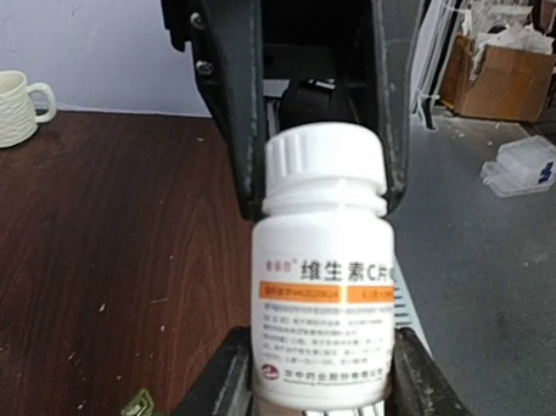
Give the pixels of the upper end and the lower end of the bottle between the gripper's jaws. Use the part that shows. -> <326, 123> and <321, 411>
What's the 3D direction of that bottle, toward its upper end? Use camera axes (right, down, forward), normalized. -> [0.04, -0.98, 0.17]
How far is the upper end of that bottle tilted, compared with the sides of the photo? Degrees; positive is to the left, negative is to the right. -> -1
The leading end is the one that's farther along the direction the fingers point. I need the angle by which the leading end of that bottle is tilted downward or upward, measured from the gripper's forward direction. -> 46° upward
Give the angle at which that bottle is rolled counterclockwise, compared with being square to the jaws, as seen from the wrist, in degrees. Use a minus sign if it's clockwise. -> -1
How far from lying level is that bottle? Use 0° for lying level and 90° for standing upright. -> 37°
